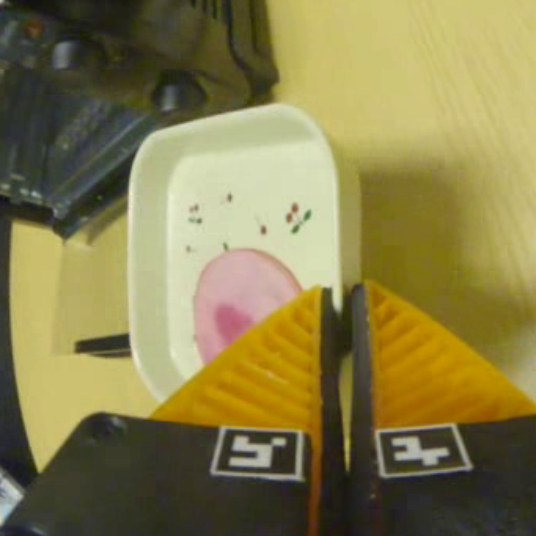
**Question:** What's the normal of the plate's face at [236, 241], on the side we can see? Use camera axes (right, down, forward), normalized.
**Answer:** [-0.70, 0.00, -0.71]

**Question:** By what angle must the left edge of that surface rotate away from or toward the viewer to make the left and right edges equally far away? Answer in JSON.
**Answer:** {"turn": "toward", "degrees": 48}

